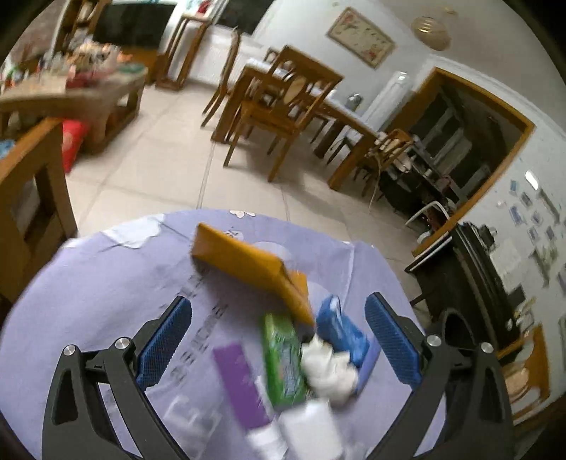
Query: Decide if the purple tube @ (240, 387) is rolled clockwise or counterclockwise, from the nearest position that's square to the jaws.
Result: Counterclockwise
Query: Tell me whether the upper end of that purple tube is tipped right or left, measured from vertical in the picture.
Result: Left
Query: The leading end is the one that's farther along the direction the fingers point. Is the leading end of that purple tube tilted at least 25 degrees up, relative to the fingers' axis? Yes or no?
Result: Yes
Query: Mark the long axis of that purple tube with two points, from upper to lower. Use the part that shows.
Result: (225, 345) and (257, 428)
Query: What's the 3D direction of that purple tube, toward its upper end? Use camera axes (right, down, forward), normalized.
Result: (-0.35, -0.79, 0.50)
